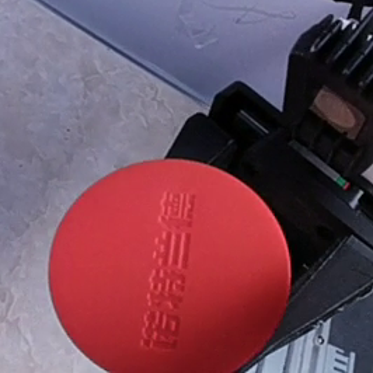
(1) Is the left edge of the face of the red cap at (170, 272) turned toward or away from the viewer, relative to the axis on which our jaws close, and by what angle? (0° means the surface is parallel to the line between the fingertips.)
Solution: toward by 5°
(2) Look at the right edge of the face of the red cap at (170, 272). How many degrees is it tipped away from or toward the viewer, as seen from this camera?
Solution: away by 3°
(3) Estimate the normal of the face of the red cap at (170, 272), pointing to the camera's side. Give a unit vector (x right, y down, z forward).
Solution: [0.09, -0.25, -0.96]
